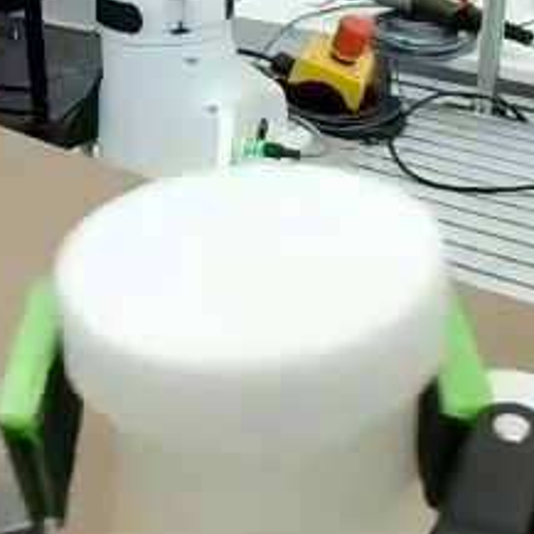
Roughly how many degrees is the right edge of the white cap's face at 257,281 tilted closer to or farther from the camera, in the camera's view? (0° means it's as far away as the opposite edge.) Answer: 7 degrees closer
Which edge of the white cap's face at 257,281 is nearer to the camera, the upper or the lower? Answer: Lower
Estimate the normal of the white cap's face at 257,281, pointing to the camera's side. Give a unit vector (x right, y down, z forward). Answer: (-0.06, -0.84, -0.53)
